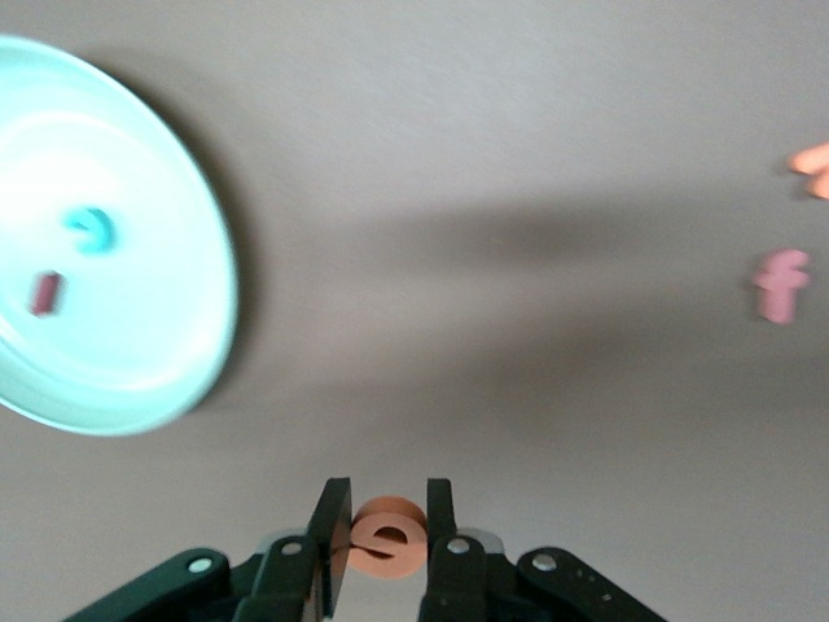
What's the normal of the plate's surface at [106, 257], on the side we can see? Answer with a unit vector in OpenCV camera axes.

x=-0.16, y=0.29, z=-0.94

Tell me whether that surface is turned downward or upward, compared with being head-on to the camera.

Downward

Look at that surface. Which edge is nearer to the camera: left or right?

The right edge

